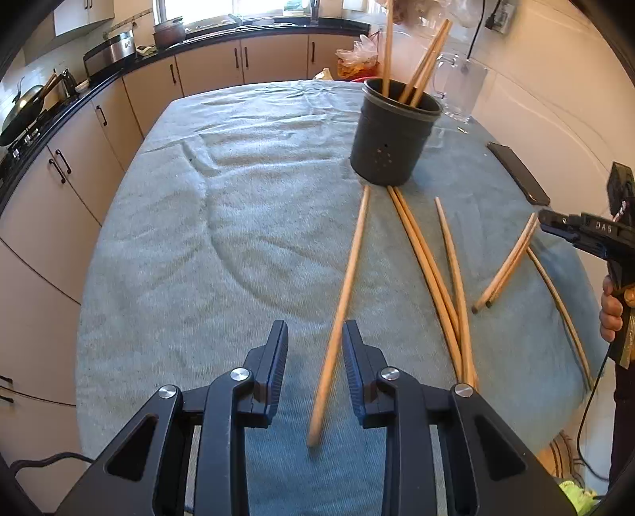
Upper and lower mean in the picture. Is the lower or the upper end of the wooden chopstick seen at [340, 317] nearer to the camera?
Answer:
lower
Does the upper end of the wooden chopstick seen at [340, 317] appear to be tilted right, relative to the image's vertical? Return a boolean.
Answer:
true
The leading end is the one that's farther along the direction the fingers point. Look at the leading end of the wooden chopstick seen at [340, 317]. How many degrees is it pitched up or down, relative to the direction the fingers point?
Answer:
up by 44 degrees
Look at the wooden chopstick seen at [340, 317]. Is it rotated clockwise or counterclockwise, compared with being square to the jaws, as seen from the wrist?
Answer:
clockwise
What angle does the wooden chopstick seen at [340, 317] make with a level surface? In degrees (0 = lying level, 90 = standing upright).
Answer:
0 degrees
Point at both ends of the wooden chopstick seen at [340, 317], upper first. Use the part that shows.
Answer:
[366, 184] and [307, 446]
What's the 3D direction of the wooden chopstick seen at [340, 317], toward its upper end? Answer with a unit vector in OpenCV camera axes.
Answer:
x=0.24, y=-0.82, z=0.52
